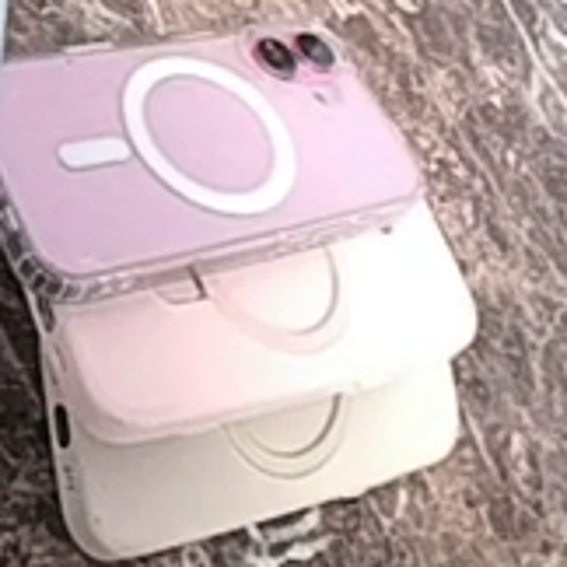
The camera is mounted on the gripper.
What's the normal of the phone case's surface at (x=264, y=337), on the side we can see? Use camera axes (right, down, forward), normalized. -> [0.57, -0.43, -0.70]
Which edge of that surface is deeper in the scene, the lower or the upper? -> Upper
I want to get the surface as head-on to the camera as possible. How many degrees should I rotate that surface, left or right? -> Turn it 38° left
